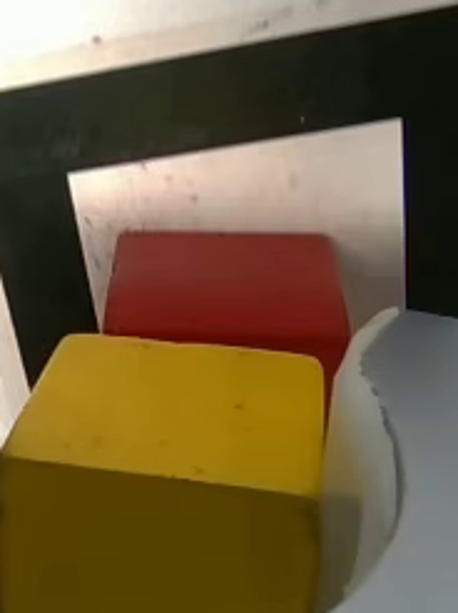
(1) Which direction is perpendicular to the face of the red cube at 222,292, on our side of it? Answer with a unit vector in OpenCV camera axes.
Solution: (0.04, -0.91, -0.40)
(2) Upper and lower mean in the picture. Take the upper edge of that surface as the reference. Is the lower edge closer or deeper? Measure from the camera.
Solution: closer
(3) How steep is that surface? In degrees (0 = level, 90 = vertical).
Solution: 86°
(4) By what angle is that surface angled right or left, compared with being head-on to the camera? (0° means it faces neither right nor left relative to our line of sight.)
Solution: 5° right
